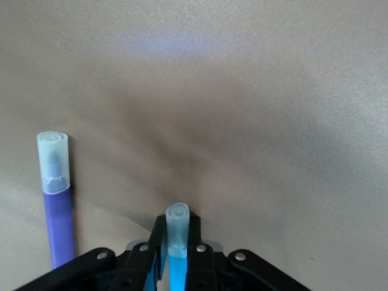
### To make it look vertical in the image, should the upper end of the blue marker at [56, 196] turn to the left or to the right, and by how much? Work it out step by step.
Ends: upper [50, 131]; lower [63, 265]
Result: Turn it right by 5 deg

